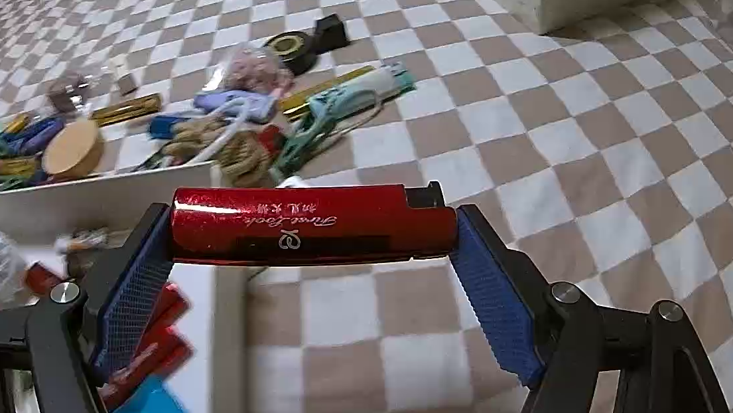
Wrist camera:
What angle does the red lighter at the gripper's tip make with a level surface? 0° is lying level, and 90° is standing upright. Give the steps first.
Ends: left 169,227; right 458,219
Axis, right to left (right, down, forward): [-0.99, 0.04, -0.16]
Up: [-0.11, -0.56, -0.82]
Result: 13 degrees
